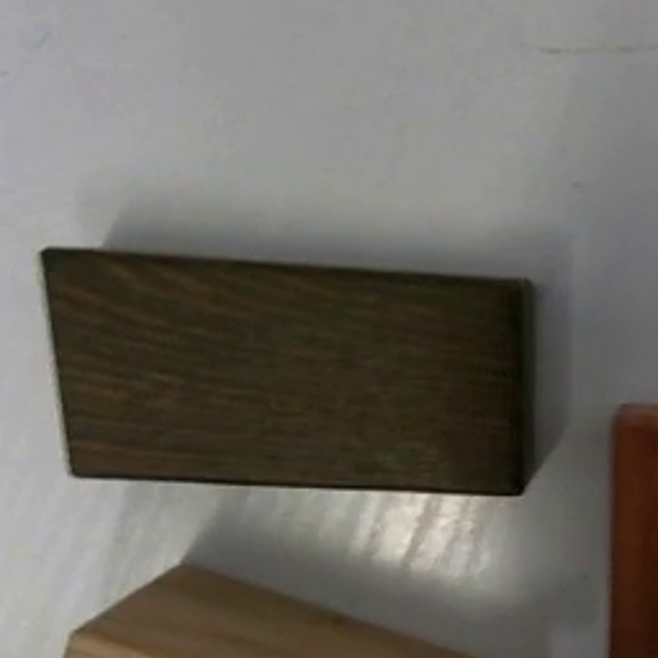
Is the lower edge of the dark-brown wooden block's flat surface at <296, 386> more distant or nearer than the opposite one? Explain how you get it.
Normal (right, down, forward): x=-0.31, y=0.09, z=-0.95
Result: more distant
